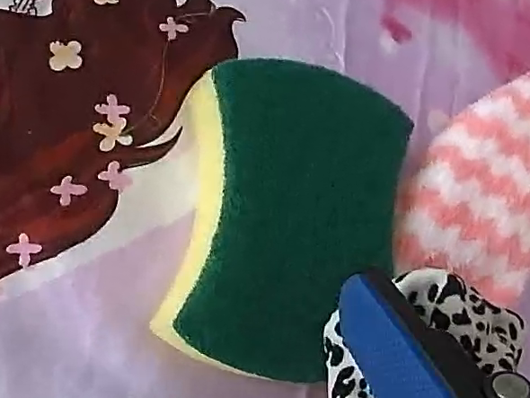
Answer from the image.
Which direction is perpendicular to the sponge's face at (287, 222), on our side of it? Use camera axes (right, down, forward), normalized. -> x=0.37, y=-0.25, z=-0.89
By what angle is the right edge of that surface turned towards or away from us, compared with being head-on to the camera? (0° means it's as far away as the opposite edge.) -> 25 degrees away.
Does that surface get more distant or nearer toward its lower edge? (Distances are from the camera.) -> Nearer.
